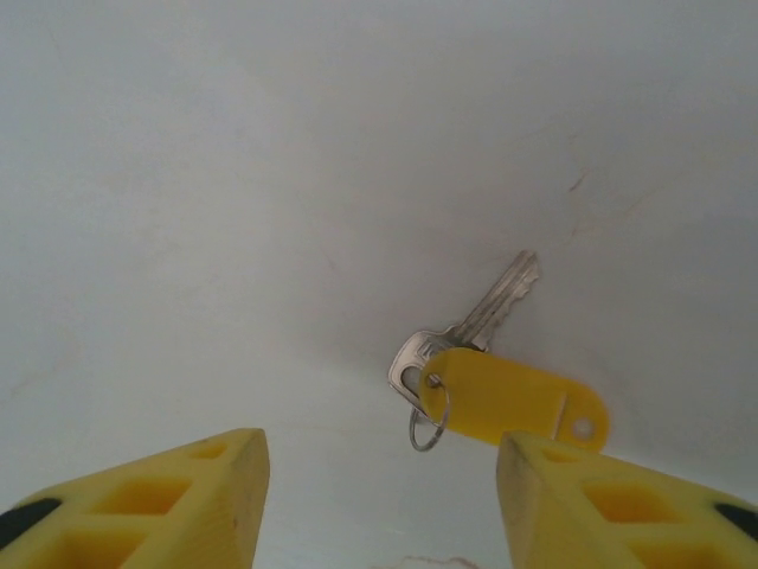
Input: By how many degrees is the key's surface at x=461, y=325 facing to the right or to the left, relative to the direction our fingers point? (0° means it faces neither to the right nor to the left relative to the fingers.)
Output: 18 degrees left.
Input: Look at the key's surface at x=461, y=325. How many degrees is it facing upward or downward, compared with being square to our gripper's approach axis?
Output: 36 degrees up.
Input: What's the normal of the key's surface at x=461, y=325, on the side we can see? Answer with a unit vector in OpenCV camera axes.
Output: (-0.25, -0.16, -0.95)
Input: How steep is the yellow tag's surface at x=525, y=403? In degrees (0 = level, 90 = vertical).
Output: 3 degrees.
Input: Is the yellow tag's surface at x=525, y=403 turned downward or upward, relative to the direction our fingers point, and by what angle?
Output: 34 degrees up.
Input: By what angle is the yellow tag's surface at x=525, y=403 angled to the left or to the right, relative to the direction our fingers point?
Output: 10 degrees left.
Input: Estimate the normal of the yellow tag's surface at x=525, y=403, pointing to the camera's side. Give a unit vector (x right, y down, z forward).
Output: (-0.15, -0.12, -0.98)
